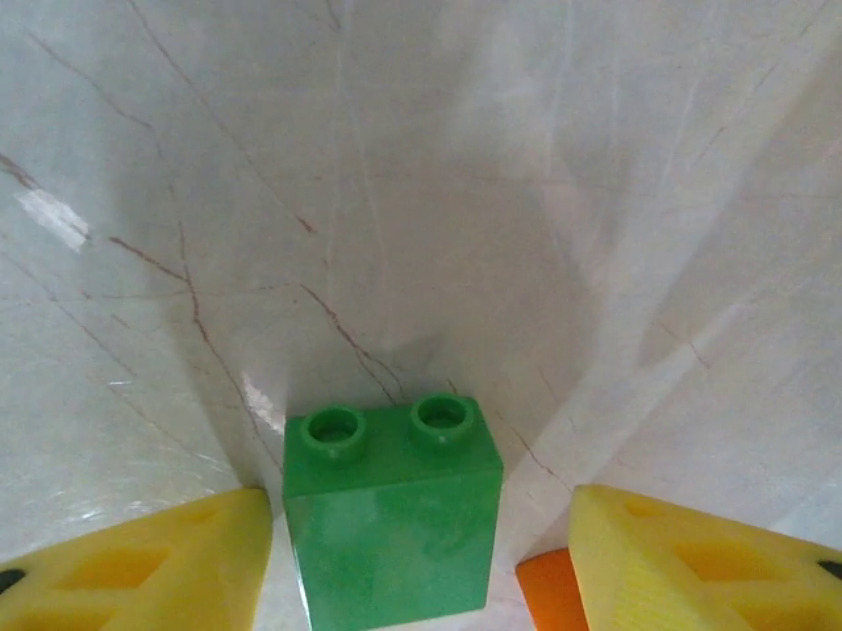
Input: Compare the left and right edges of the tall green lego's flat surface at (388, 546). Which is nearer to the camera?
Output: Left.
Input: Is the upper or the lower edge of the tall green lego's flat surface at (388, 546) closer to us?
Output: Upper.
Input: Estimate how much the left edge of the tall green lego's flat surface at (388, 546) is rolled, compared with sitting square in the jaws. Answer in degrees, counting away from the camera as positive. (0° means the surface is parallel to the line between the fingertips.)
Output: -11
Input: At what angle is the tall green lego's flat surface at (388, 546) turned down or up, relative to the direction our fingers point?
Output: Down by 4 degrees.
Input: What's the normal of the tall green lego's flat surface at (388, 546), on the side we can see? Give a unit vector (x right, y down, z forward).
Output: [0.20, 0.49, -0.85]
